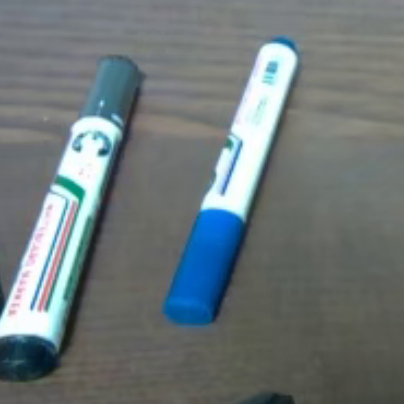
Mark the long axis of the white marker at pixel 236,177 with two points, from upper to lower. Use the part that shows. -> 284,38 and 186,324
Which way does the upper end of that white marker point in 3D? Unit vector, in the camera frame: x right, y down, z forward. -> [0.25, -0.77, 0.59]
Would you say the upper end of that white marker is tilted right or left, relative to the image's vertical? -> right
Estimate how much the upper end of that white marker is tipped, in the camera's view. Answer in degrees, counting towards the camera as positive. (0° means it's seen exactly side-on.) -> -40
